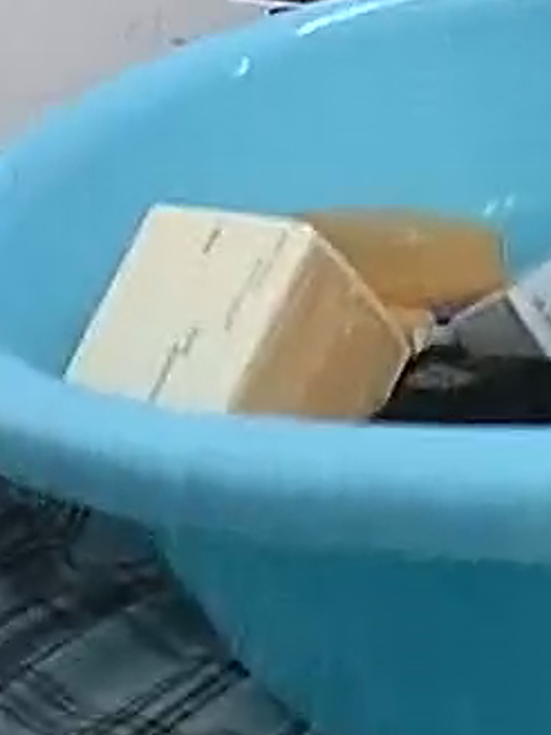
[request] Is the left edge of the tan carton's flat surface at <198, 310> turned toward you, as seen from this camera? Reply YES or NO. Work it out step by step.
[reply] Normal (right, down, forward): [-0.43, -0.47, -0.77]
Result: NO
